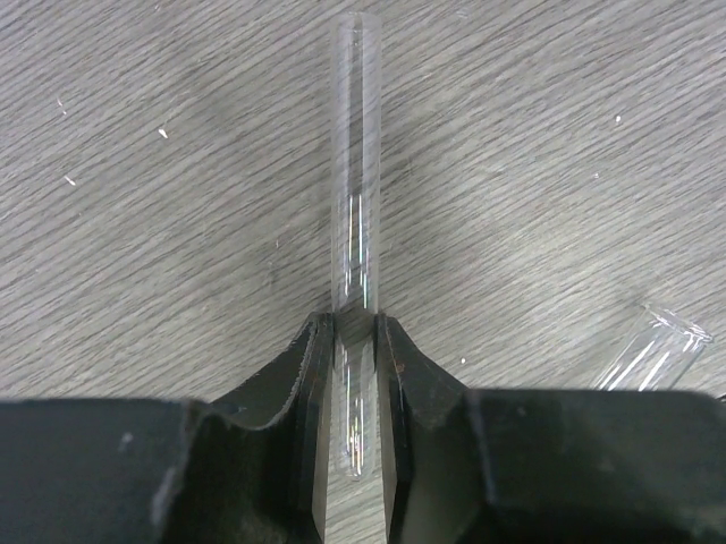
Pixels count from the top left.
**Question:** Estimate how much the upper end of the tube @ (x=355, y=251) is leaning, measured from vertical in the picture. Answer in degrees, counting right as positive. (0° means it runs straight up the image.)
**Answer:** 0

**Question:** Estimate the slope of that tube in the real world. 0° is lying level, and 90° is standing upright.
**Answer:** 0 degrees

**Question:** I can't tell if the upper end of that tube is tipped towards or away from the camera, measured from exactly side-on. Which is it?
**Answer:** towards

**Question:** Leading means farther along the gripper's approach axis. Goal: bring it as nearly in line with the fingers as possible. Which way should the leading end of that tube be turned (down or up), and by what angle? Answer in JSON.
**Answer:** {"turn": "down", "degrees": 51}

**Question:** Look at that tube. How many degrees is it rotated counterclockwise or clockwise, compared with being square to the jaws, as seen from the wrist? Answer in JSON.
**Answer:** {"direction": "none", "degrees": 0}

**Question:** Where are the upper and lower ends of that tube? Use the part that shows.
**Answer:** (x=355, y=13) and (x=354, y=478)

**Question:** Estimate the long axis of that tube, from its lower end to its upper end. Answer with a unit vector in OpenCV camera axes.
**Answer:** x=0.01, y=-0.98, z=-0.18

